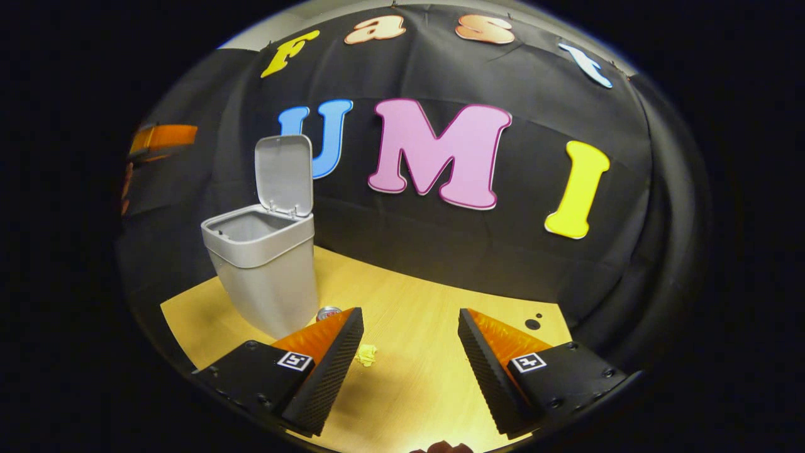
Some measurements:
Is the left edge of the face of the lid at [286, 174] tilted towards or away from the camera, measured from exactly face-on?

away from the camera

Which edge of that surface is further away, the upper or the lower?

the lower edge

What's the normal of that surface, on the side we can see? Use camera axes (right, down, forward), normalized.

x=-0.22, y=0.38, z=-0.90

